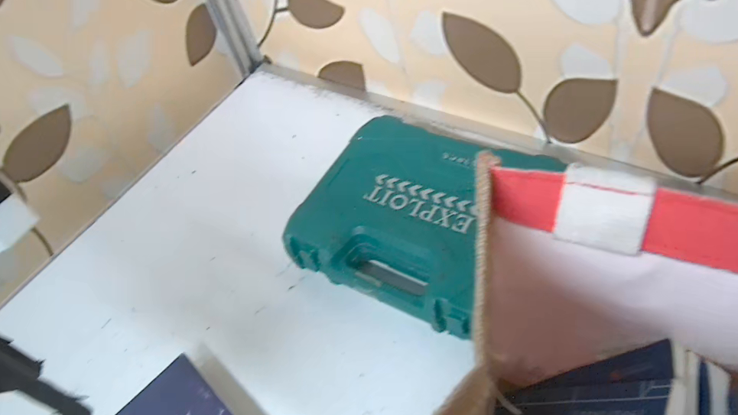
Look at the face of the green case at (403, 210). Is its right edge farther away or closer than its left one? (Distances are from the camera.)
closer
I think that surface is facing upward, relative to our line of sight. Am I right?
yes
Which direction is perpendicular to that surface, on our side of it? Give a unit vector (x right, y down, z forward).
(-0.23, -0.66, -0.72)
